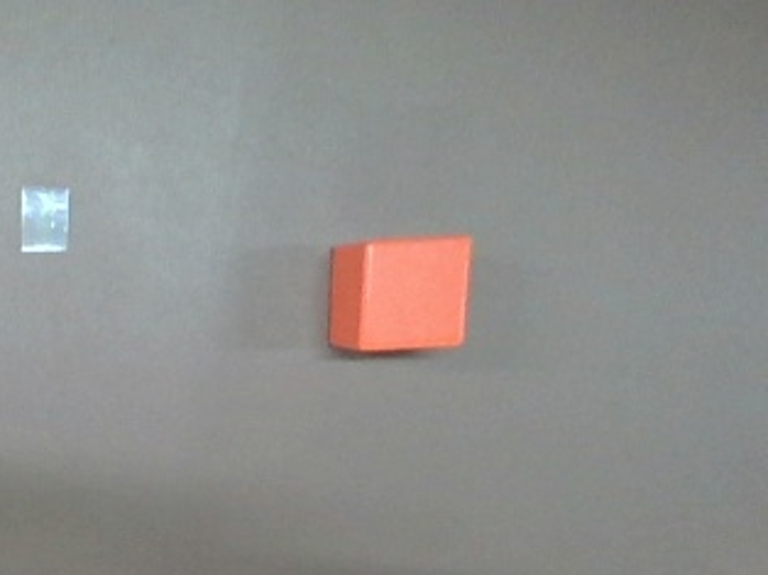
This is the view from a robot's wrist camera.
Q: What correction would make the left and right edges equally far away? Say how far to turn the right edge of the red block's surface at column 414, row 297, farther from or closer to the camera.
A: turn it closer to the camera by 22°
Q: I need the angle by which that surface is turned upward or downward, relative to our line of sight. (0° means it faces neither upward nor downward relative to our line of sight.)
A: downward by 2°
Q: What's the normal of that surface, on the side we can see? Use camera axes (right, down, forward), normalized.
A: x=0.35, y=0.02, z=-0.94
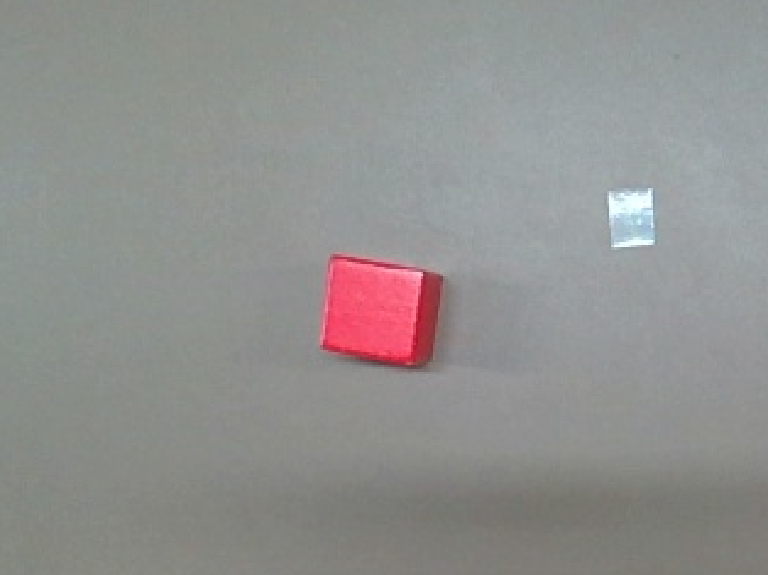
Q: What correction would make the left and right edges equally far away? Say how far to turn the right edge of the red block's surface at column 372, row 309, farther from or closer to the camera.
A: turn it farther from the camera by 16°
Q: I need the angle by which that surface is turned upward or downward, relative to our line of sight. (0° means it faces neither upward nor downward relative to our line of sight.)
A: 0°
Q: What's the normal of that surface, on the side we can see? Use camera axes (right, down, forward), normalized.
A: x=-0.27, y=-0.02, z=-0.96
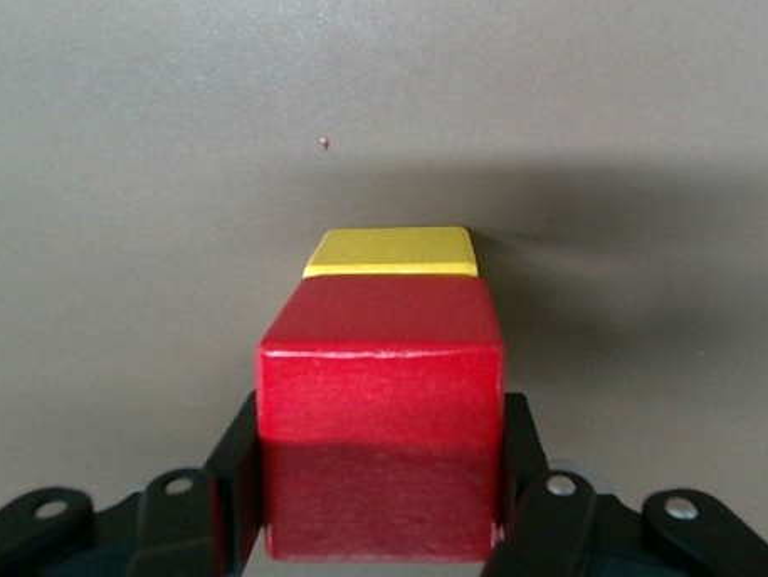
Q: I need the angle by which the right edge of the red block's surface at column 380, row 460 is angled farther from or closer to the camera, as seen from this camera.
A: closer to the camera by 5°
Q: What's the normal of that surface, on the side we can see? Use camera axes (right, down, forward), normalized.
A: x=-0.08, y=0.24, z=-0.97
